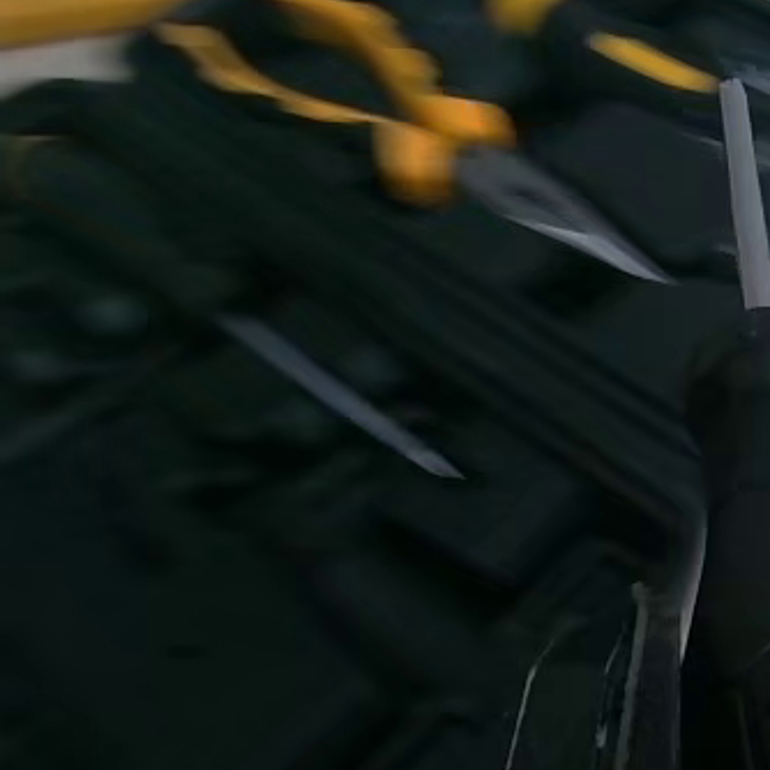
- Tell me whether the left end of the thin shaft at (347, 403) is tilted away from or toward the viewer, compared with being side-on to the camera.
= away
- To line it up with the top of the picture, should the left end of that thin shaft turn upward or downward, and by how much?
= turn it 36 degrees down
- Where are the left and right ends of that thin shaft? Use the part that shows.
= (223, 314) and (458, 482)
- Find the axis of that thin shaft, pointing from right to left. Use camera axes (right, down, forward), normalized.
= x=-0.64, y=-0.46, z=0.61
